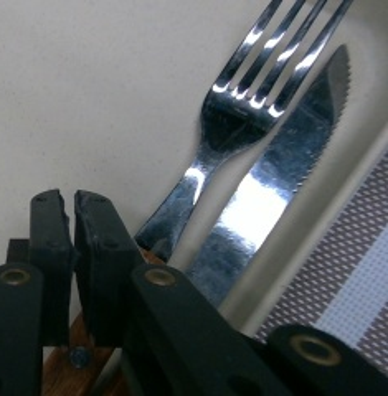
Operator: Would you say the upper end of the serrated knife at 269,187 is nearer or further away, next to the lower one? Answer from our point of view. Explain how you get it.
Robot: Ends: upper 355,52; lower 201,297
Axis, lower to upper (right, down, forward): [0.48, -0.81, 0.34]
Result: further away
